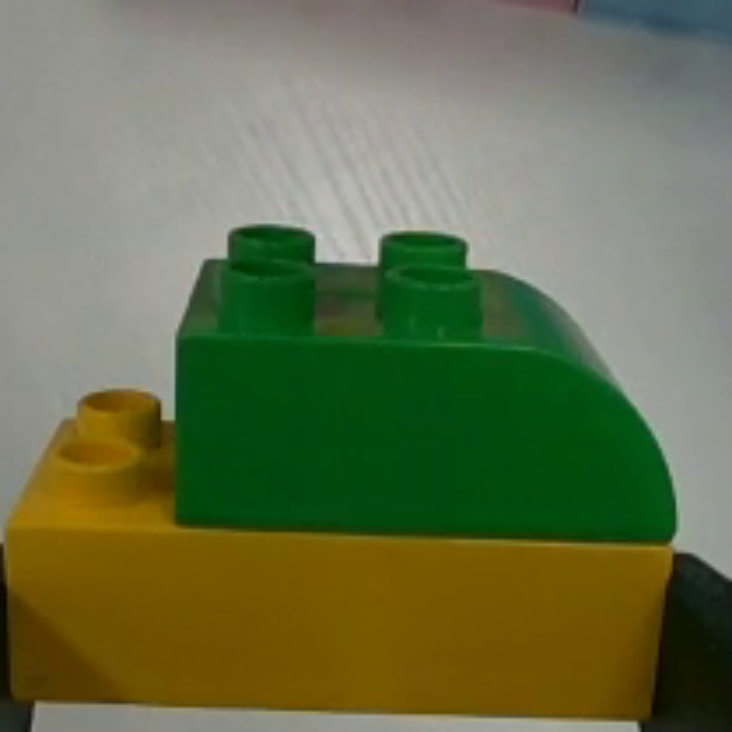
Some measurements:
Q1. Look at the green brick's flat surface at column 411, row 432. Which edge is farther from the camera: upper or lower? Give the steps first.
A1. Normal (right, down, forward): [0.05, 0.28, -0.96]
Result: Lower

